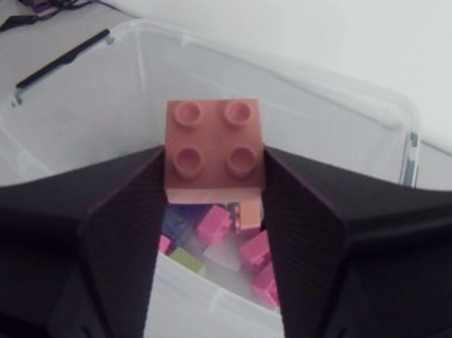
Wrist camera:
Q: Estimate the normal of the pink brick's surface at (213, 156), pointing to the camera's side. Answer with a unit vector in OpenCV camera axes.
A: [-0.05, -0.18, -0.98]
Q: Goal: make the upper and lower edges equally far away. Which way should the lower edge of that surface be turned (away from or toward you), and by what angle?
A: turn it 13 degrees away from me
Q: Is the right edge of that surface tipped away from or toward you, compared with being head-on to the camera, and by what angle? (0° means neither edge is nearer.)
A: 5 degrees toward
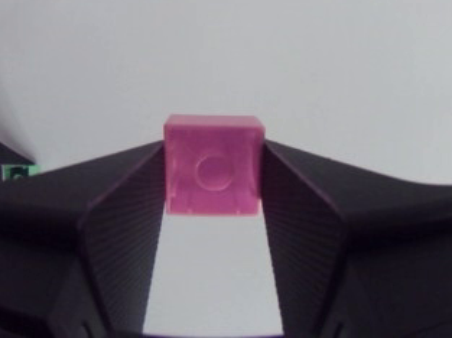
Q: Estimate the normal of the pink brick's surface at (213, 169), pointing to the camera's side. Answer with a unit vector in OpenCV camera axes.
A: [0.00, 0.31, -0.95]
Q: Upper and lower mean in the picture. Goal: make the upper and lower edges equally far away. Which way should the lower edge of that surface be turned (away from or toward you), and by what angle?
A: turn it 18 degrees toward me
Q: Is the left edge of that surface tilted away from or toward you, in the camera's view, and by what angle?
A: 2 degrees away
